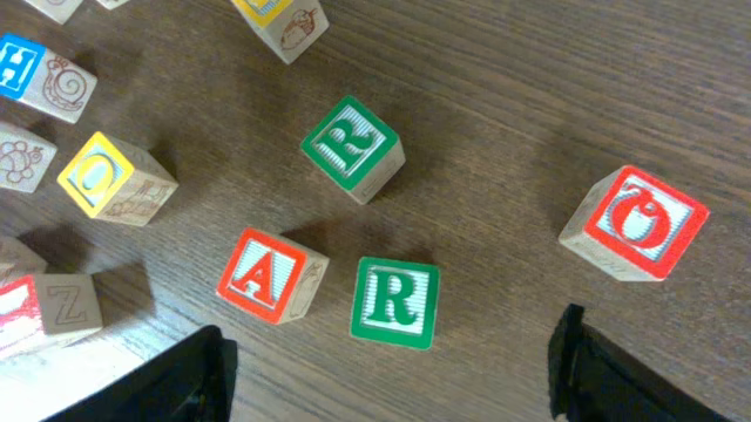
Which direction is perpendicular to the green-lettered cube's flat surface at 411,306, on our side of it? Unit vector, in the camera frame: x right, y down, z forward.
x=-0.16, y=-0.17, z=-0.97
